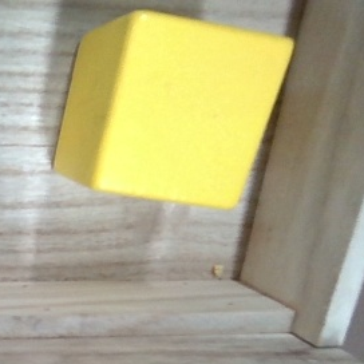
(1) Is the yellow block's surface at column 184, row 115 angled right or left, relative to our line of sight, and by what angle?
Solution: Right by 25 degrees.
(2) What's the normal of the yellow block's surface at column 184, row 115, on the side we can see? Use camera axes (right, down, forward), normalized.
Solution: x=0.43, y=0.11, z=-0.90
